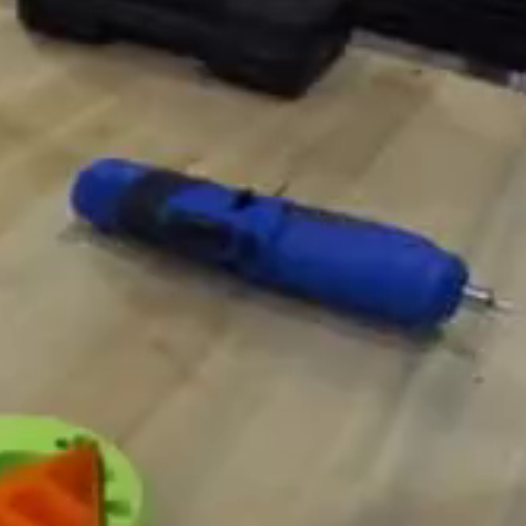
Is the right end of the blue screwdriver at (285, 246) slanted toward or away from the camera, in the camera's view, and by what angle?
10° toward the camera
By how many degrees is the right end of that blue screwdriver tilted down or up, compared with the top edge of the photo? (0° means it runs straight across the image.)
18° down
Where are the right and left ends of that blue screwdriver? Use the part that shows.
(502, 315) and (75, 180)
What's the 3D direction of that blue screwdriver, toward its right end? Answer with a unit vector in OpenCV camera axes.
[0.93, 0.31, -0.18]
